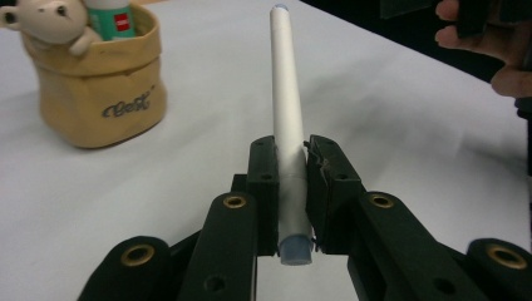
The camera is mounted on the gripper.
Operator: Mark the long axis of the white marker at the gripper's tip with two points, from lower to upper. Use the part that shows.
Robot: x=296, y=265 and x=280, y=4
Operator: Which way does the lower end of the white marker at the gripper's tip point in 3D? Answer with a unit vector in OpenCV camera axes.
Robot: (0.01, 0.87, -0.49)
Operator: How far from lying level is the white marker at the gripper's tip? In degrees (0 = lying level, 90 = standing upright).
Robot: 14 degrees
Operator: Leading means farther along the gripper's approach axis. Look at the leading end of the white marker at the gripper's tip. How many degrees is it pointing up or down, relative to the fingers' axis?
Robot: 43 degrees up
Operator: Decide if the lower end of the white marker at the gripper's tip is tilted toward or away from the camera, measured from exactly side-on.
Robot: toward the camera
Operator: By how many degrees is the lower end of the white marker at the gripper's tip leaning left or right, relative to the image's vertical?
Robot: 4 degrees right
